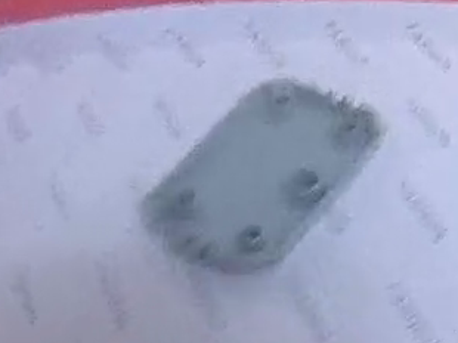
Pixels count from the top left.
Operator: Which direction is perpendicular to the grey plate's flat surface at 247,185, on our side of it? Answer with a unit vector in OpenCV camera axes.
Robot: x=-0.21, y=-0.68, z=-0.70
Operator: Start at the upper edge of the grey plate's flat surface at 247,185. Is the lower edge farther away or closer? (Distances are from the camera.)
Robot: closer
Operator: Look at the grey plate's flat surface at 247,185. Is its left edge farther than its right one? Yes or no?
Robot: yes
